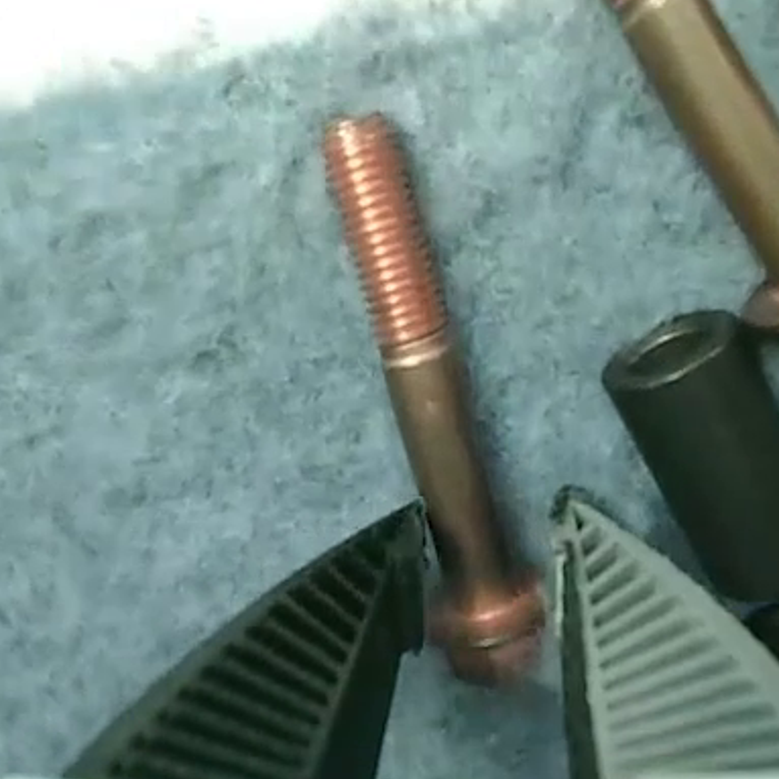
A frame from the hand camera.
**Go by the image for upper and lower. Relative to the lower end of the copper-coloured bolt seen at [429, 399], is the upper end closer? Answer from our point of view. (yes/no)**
yes

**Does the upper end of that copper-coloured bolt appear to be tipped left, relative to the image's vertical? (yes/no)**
yes

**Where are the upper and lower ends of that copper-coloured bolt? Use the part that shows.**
[354, 116] and [504, 682]

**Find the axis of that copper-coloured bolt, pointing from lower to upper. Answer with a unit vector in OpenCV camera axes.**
(-0.26, -0.94, -0.22)

